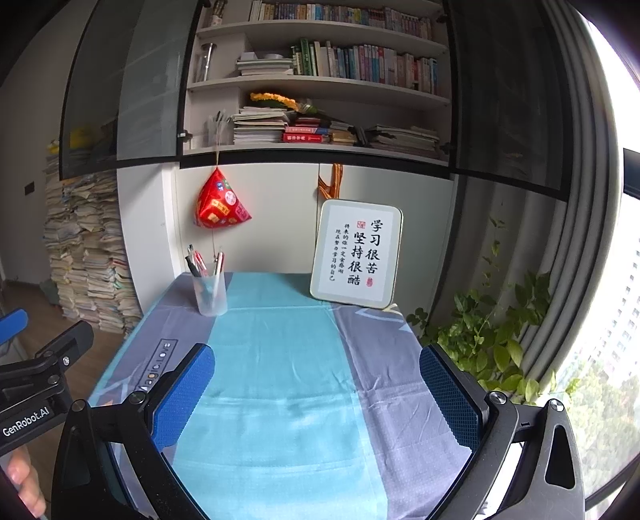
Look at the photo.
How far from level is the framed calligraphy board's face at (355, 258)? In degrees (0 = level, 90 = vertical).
65 degrees

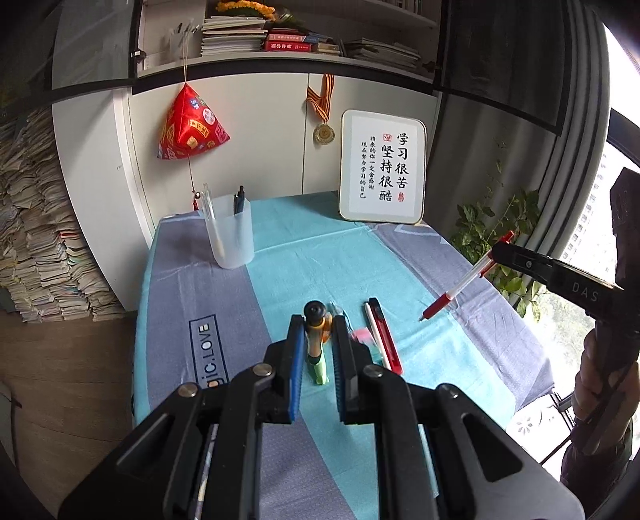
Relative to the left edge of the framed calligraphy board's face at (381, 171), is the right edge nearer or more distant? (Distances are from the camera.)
More distant

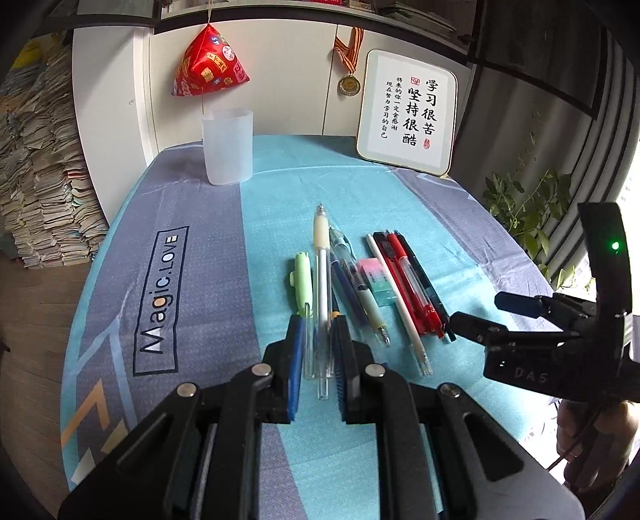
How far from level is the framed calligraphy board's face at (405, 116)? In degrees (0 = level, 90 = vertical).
65 degrees

